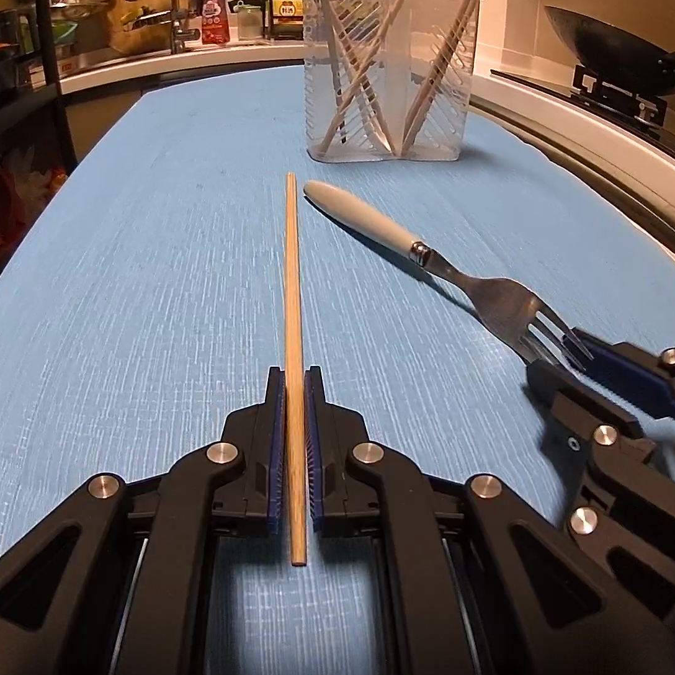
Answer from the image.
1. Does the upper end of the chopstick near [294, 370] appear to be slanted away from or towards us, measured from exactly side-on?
Away.
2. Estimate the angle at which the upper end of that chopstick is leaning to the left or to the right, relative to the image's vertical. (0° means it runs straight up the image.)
1° left.
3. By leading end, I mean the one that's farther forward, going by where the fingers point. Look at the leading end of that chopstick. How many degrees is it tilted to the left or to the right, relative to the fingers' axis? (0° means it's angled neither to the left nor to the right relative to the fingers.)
1° left.
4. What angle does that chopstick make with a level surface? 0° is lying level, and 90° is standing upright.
1°.
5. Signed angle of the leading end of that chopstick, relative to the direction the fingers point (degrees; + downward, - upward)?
-23
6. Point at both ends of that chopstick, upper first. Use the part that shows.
[290, 172] and [298, 565]
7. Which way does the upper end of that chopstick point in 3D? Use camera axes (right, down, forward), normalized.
[-0.10, -0.72, 0.68]
